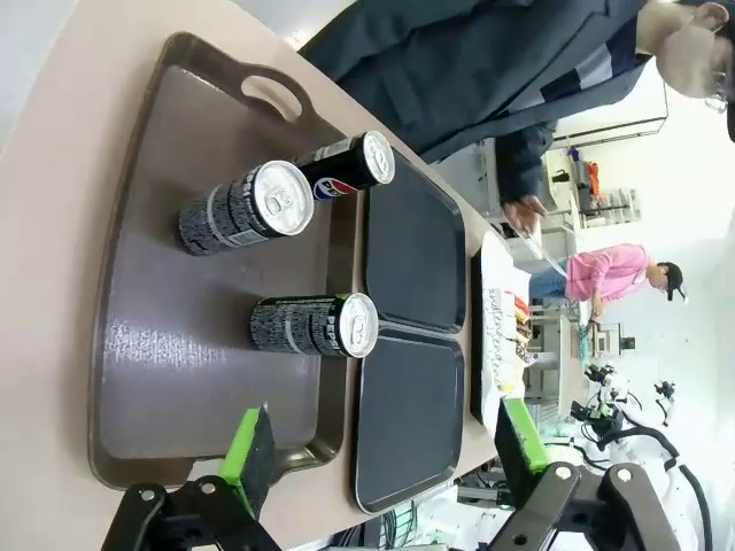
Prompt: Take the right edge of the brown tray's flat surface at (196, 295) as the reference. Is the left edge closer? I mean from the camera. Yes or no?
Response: yes

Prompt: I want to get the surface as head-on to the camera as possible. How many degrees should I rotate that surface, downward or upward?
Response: turn it down by 4 degrees

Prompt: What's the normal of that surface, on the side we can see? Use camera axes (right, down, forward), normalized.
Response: x=0.81, y=-0.10, z=-0.58

